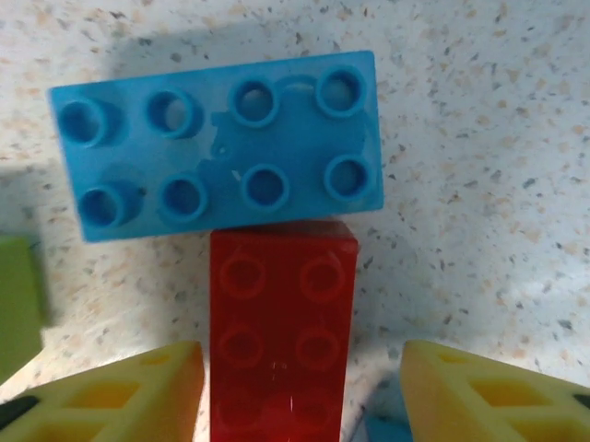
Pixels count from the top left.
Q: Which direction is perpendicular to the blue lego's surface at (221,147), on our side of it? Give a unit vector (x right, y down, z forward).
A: x=-0.03, y=0.19, z=-0.98
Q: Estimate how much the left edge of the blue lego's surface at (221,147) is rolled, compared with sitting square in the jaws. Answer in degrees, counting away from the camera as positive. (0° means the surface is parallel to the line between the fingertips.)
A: 1
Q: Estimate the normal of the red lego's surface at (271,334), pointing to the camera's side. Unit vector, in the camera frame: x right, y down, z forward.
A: x=0.03, y=0.20, z=-0.98
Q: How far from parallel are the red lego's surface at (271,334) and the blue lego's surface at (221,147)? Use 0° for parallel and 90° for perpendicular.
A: 3 degrees
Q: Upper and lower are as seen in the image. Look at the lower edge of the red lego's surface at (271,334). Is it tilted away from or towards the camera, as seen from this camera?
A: Away
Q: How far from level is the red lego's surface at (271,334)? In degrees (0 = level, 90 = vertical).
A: 0 degrees
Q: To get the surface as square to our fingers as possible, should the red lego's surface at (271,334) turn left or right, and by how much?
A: Turn it 2 degrees left
